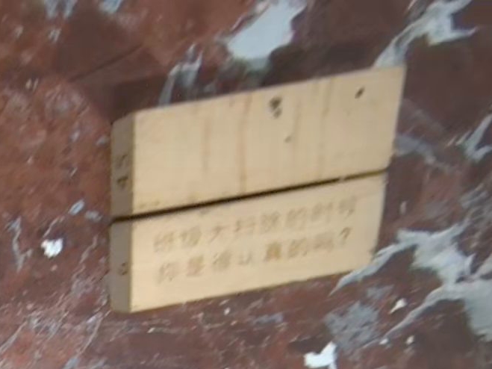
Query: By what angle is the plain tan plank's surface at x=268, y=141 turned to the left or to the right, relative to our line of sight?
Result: Right by 37 degrees
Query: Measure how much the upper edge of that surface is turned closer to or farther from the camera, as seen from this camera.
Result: Farther by 5 degrees
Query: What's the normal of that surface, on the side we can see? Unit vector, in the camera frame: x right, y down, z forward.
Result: (0.59, -0.03, -0.81)
